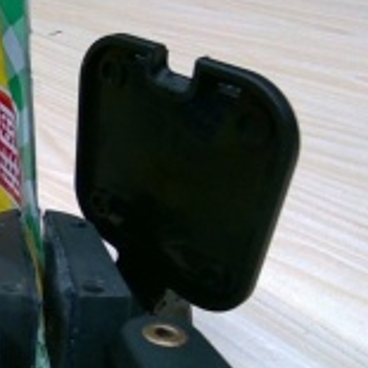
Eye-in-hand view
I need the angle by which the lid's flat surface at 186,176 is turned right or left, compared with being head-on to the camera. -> 46 degrees left.
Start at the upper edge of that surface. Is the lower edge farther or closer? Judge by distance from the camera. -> Farther.
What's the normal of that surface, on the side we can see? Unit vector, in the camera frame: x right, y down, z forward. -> [-0.69, 0.29, -0.66]
